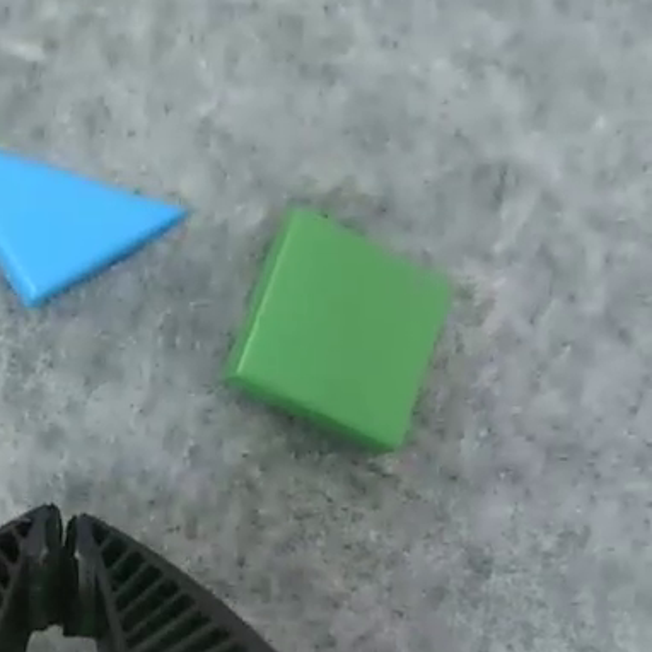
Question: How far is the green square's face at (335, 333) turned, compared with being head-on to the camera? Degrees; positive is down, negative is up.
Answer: -13

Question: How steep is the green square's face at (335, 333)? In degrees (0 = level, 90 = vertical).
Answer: 0°

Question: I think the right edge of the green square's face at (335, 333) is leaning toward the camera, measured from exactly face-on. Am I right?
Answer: no

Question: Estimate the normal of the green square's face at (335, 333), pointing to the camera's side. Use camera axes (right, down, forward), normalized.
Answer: x=0.44, y=-0.21, z=-0.87

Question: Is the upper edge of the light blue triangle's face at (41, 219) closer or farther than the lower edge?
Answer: farther

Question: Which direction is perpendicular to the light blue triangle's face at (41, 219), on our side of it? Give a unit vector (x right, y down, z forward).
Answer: x=0.46, y=-0.23, z=-0.86

